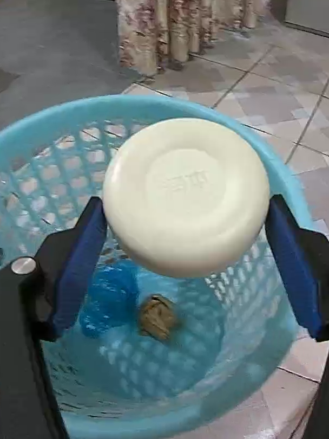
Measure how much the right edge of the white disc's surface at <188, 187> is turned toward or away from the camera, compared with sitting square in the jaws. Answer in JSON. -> {"direction": "none", "degrees": 0}
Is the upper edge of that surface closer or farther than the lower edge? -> Farther
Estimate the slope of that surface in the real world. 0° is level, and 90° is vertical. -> 10 degrees
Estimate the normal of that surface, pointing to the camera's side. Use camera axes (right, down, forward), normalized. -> [-0.04, -0.40, -0.91]
